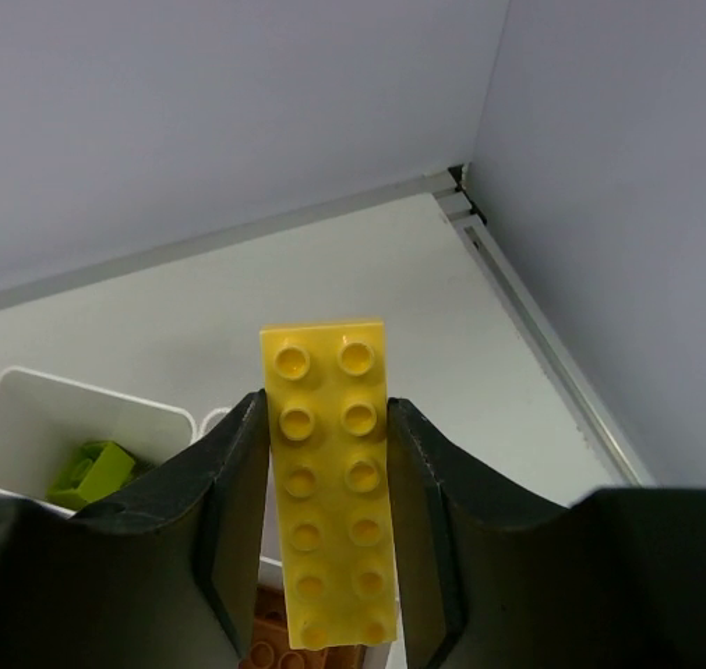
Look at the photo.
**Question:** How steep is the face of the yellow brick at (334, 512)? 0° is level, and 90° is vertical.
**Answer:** 38°.

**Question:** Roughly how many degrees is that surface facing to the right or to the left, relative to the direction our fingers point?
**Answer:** To the right by 2°.

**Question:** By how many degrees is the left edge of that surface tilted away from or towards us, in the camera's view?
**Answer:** Towards us by 2°.

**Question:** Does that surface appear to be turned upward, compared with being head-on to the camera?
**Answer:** No.

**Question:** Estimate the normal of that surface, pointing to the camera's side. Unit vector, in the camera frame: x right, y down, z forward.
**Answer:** x=0.06, y=0.11, z=-0.99

